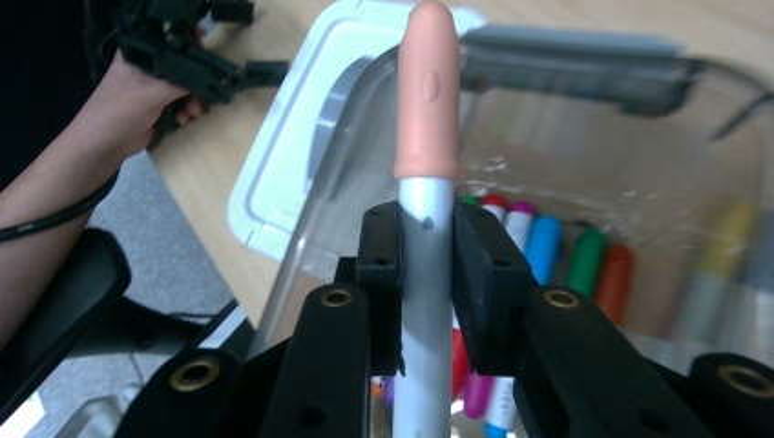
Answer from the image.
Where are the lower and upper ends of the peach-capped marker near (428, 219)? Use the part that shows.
(425, 437) and (431, 2)
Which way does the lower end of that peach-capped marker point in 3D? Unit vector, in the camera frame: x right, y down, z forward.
x=-0.02, y=1.00, z=-0.08
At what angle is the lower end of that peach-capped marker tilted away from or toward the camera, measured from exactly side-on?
6 degrees toward the camera
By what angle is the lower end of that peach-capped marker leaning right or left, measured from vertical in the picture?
1 degree left
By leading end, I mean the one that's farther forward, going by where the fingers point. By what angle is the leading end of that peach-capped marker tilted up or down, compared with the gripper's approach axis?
68 degrees up
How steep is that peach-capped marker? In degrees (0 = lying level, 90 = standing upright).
10 degrees
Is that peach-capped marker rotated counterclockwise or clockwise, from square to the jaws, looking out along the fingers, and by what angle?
1 degree clockwise
